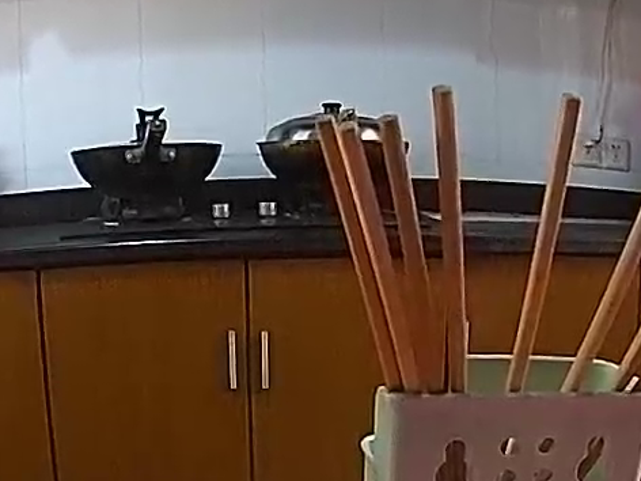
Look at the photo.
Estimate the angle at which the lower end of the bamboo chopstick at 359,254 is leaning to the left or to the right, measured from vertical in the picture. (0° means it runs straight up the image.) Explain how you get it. Ends: lower 394,389; upper 321,121
Result: to the right by 15°
